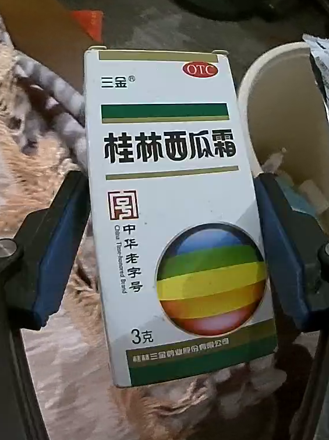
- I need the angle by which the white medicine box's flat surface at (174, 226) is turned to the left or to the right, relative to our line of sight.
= to the right by 14 deg
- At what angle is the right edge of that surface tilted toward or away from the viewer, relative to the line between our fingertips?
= away from the viewer by 13 deg
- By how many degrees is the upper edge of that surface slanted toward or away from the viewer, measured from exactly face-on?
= away from the viewer by 3 deg
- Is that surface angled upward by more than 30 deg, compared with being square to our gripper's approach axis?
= yes
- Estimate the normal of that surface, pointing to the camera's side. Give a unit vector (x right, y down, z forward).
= [0.22, -0.07, -0.97]
